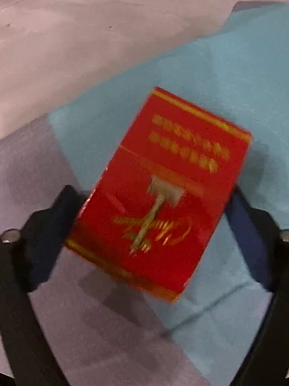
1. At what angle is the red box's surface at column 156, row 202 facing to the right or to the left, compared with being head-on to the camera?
1° left
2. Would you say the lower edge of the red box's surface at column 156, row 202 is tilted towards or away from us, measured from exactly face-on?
towards
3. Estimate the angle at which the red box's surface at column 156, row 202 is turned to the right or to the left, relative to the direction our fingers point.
4° left
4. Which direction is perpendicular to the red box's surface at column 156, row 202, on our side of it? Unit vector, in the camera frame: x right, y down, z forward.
(-0.06, -0.20, -0.98)
